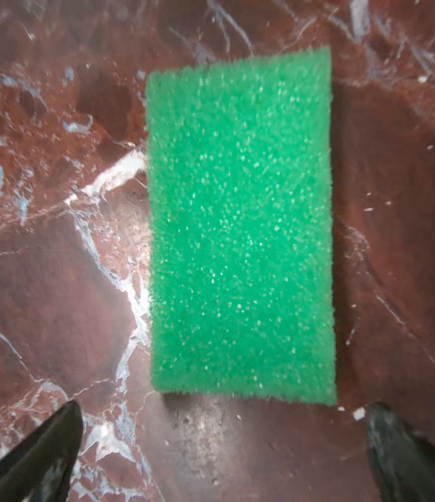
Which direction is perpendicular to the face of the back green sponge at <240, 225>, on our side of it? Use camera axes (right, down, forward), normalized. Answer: x=-0.23, y=-0.04, z=-0.97
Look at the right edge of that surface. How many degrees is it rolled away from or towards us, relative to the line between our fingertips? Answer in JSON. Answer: {"direction": "towards", "degrees": 13}
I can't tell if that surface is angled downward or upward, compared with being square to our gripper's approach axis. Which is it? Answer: Up.
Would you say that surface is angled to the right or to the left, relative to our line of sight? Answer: Left.
